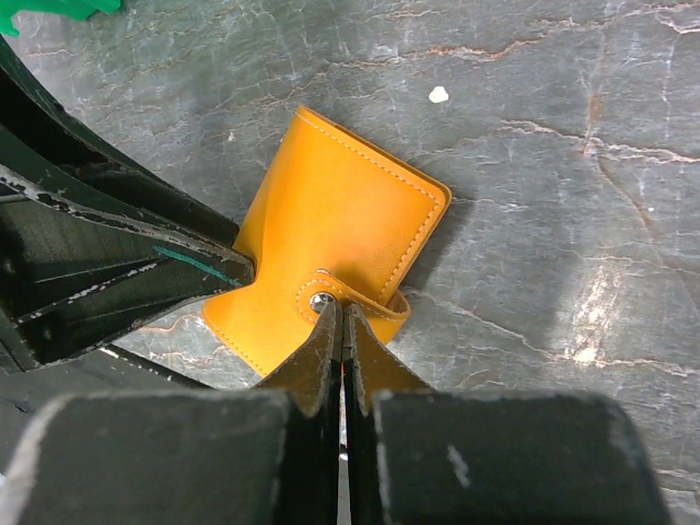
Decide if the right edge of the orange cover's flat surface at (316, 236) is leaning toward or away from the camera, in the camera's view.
toward
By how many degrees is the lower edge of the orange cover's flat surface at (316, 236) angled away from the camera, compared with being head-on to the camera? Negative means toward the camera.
0
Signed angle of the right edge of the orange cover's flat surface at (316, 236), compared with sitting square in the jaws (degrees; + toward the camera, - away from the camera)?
28
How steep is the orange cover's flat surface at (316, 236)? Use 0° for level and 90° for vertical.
4°
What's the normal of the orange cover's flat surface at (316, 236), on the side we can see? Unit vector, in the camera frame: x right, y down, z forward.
x=-0.46, y=0.06, z=-0.89
